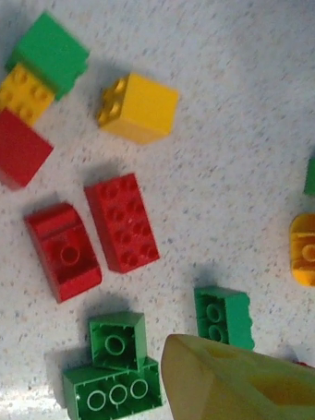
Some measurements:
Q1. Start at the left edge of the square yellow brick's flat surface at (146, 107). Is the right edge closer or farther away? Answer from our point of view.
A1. farther away

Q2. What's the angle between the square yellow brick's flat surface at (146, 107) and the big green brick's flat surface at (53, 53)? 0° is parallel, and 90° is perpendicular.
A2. 1 degree

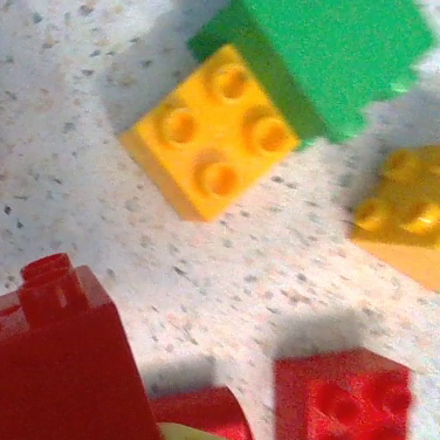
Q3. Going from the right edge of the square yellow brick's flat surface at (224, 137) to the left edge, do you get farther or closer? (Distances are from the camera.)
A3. closer

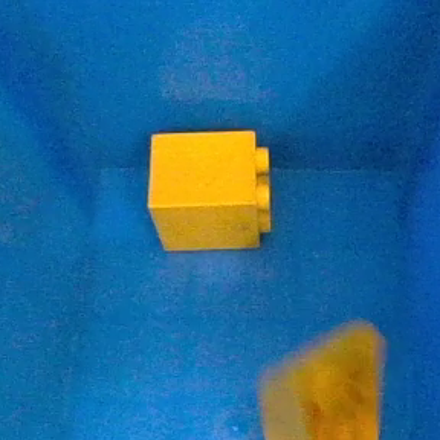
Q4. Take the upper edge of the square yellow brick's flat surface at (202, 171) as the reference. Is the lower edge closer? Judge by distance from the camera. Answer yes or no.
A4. yes

